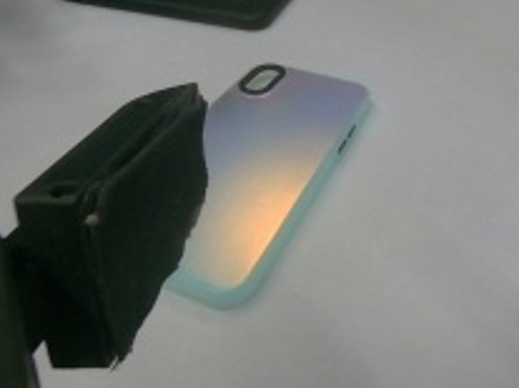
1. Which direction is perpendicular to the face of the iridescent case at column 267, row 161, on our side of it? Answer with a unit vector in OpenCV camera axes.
x=-0.10, y=-0.68, z=-0.73
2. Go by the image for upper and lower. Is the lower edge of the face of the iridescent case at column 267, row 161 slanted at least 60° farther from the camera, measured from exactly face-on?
Nope
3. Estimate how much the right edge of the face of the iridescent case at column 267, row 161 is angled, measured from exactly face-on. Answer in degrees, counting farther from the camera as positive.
-7
